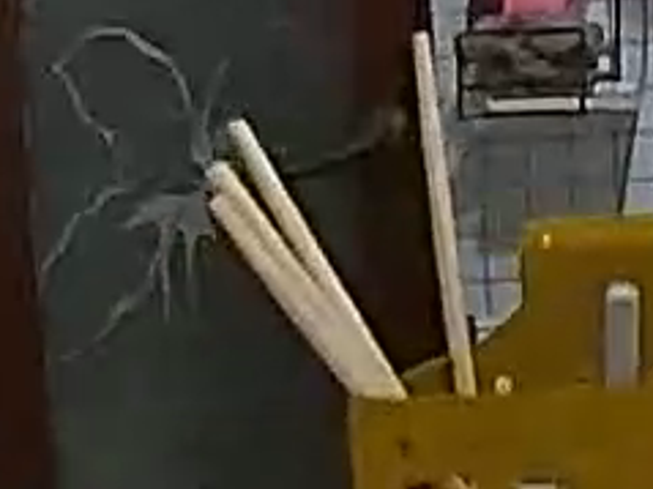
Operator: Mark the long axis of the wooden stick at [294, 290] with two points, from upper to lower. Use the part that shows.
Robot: [203, 175] and [387, 405]
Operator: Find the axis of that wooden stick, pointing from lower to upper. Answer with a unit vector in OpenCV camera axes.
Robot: [-0.60, -0.75, -0.29]
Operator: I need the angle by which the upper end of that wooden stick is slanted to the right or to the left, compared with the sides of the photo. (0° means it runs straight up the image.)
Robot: 39 degrees to the left
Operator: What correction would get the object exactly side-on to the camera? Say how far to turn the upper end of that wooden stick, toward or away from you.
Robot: turn it 18 degrees away from me
